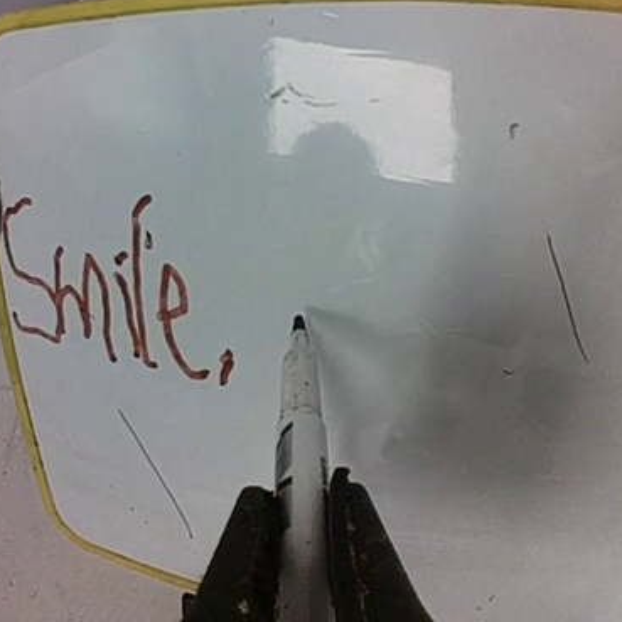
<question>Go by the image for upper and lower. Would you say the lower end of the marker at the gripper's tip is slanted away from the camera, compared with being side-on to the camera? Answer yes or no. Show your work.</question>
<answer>Ends: lower (x=304, y=621); upper (x=300, y=316)
Axis, upper to lower (right, down, forward): x=0.02, y=0.38, z=-0.92
Result: no</answer>
